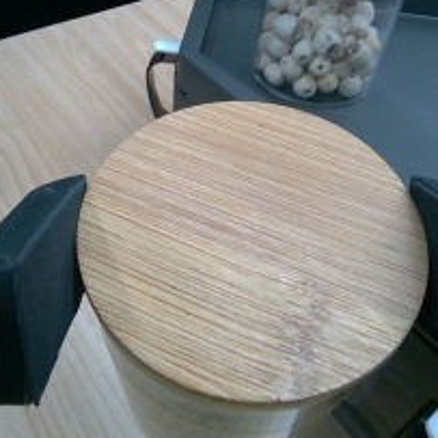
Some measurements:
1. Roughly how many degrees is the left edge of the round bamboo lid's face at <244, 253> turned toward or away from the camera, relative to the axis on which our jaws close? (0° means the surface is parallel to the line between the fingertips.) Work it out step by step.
Normal (right, down, forward): [0.06, -0.55, -0.83]
Line between the fingertips: [1.00, 0.00, 0.04]
Result: Toward by 2°.
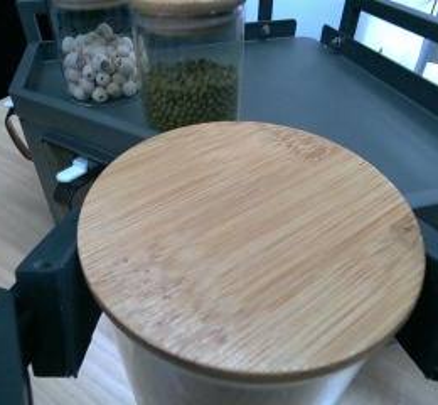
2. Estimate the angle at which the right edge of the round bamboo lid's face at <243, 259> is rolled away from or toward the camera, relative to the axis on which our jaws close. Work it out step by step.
Normal (right, down, forward): [0.04, -0.72, -0.70]
Line between the fingertips: [1.00, 0.01, 0.06]
Result: 0°.
